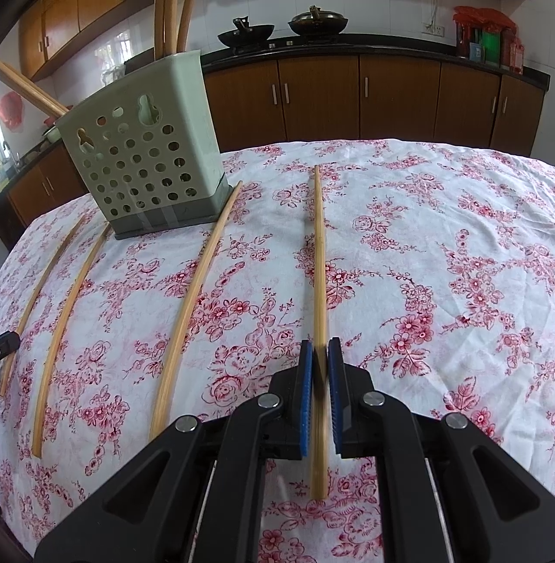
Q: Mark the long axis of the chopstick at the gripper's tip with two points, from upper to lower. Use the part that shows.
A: (319, 165) and (320, 499)
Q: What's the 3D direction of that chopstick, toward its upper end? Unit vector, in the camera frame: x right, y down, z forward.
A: [0.10, -0.75, 0.65]
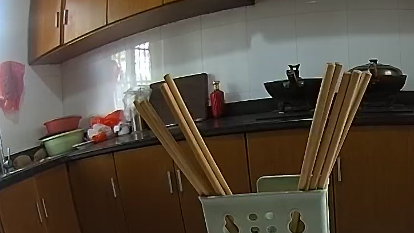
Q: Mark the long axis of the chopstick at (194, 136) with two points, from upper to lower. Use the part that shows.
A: (162, 76) and (228, 196)
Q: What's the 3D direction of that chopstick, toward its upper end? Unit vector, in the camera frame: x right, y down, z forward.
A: [-0.46, -0.86, -0.24]
